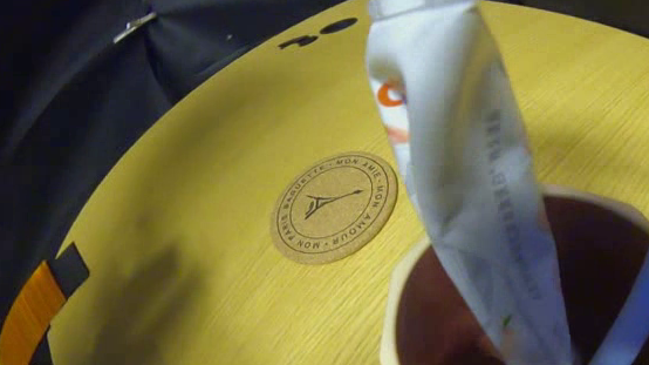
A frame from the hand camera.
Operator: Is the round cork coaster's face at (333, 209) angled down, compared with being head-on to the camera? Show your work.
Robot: Normal (right, down, forward): (-0.44, -0.61, -0.66)
Result: Nope.
